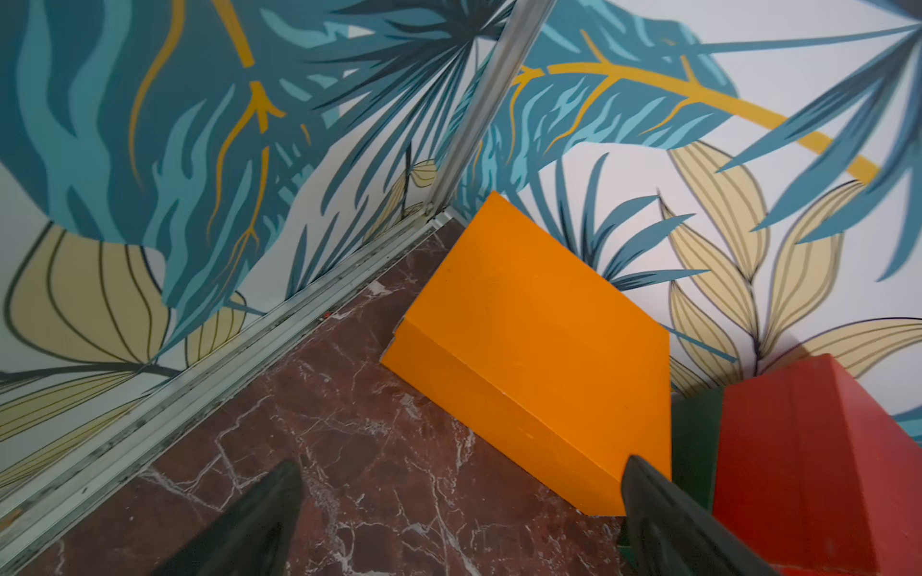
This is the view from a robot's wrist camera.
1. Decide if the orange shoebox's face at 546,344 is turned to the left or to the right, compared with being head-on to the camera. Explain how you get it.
Normal (right, down, forward): (0.43, -0.49, -0.76)
Result: Right.
